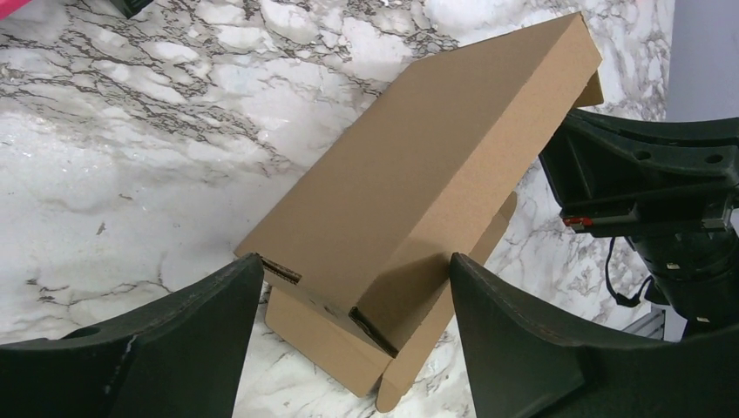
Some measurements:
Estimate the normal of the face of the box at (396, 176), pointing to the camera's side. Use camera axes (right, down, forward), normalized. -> x=-0.54, y=-0.68, z=-0.49
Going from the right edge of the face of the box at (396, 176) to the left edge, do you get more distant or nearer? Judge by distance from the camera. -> more distant
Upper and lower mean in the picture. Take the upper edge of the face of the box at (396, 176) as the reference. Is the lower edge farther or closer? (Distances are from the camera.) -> closer
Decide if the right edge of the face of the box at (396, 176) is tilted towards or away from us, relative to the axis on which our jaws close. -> towards
